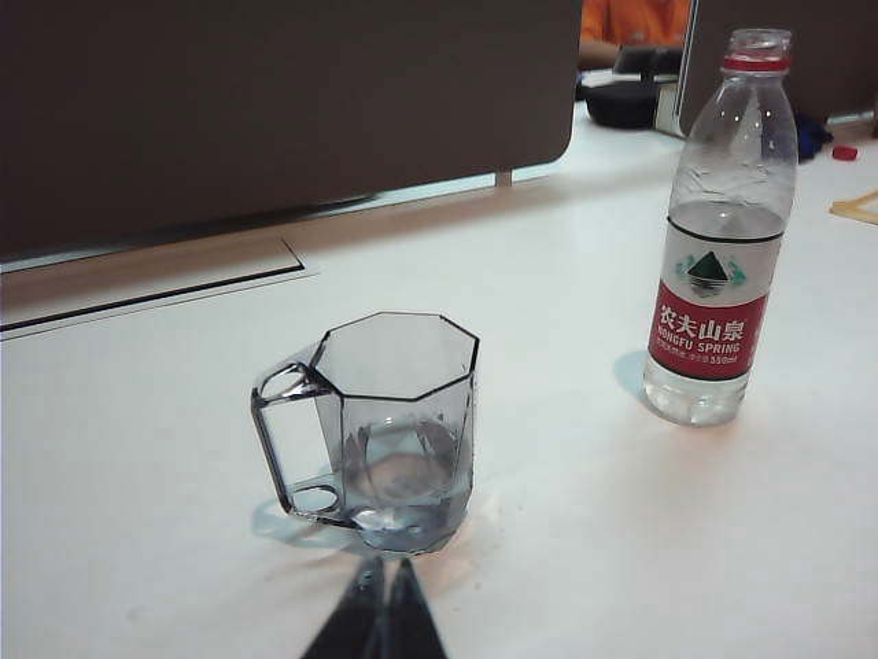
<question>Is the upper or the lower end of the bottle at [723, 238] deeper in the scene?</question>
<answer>The lower end</answer>
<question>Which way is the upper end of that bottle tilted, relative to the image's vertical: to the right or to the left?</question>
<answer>To the right</answer>
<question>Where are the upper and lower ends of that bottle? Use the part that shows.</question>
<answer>[759, 29] and [690, 425]</answer>
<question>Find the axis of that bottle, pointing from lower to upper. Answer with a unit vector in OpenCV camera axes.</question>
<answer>(-0.01, -0.92, -0.40)</answer>
